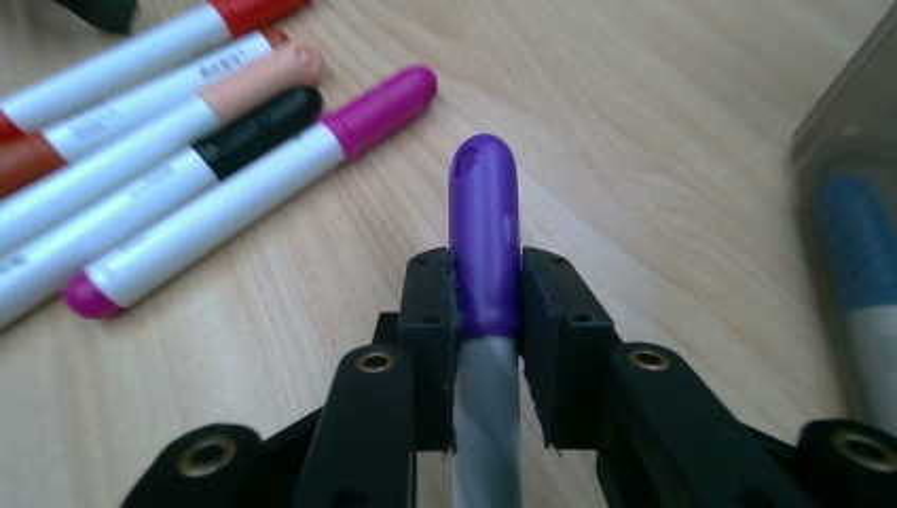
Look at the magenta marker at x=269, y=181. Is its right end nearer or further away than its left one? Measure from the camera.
Further away
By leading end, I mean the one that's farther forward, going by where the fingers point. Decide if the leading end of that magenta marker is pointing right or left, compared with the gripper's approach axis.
Right
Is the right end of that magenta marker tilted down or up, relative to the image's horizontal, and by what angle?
32° up
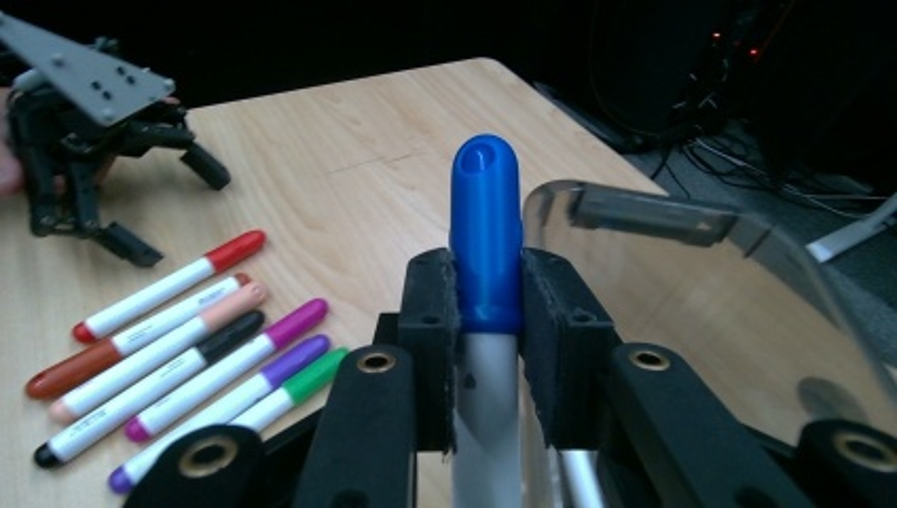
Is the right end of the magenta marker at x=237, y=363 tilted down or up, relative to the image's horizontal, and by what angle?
34° up
